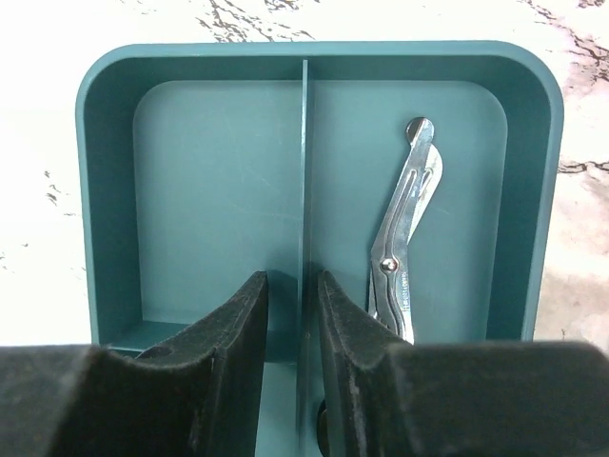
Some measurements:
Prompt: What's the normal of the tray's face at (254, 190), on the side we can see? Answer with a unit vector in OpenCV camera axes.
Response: (-0.10, 0.16, -0.98)

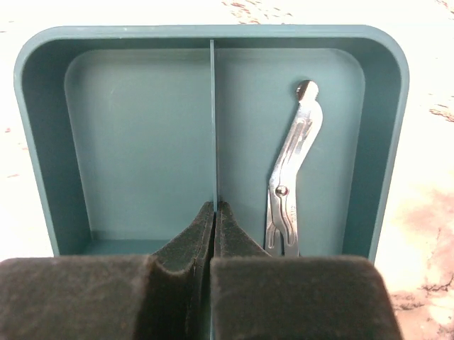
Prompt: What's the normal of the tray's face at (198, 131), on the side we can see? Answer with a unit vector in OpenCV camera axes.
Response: (0.02, 0.32, -0.95)

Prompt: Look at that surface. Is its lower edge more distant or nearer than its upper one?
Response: More distant

